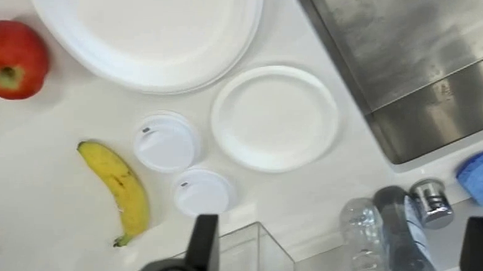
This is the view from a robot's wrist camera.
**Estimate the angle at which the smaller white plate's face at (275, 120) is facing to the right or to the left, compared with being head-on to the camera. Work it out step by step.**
Normal (right, down, forward): [-0.06, 0.57, -0.82]
Result: 0 degrees

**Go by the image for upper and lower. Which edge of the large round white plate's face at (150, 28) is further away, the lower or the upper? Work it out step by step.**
Normal (right, down, forward): [-0.04, 0.56, -0.83]
Result: lower

